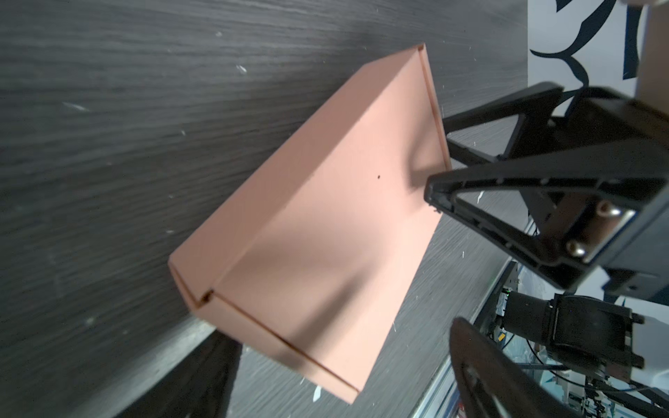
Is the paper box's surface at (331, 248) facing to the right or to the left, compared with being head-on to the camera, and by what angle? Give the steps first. Normal (right, down, forward): (0.67, 0.13, -0.73)
Result: to the right by 43°
